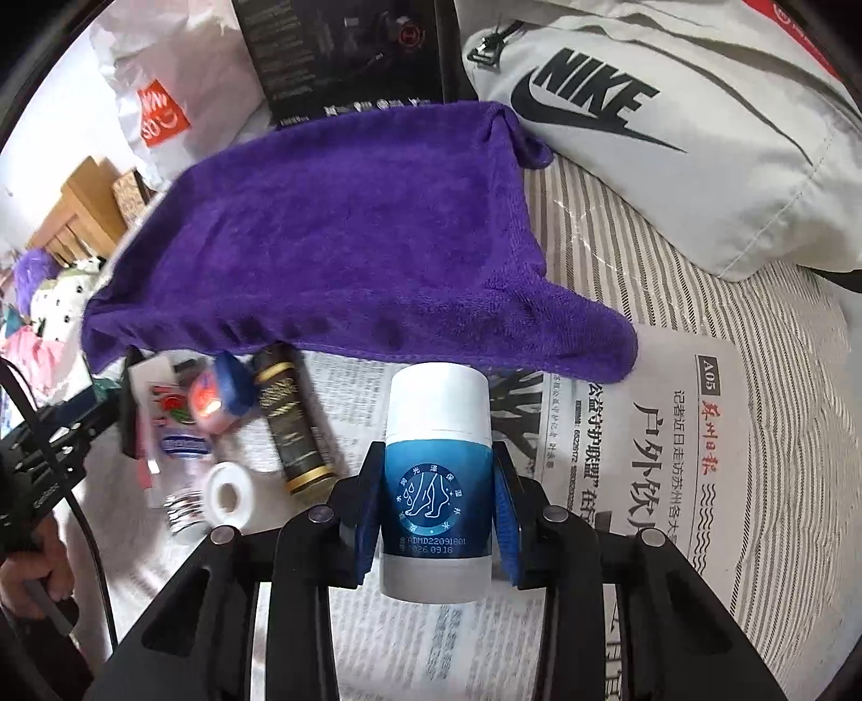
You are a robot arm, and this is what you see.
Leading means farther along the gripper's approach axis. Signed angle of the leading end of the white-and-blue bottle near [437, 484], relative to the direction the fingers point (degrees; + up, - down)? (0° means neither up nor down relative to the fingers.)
50
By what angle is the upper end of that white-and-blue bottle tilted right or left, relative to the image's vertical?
0 deg
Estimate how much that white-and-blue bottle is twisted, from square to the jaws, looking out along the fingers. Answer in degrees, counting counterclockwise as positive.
0
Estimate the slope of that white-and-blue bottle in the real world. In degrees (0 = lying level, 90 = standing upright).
1 deg
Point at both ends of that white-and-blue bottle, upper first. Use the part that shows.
[438, 363] and [437, 603]
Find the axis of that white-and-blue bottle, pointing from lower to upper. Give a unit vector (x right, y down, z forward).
[0.01, -0.88, 0.47]
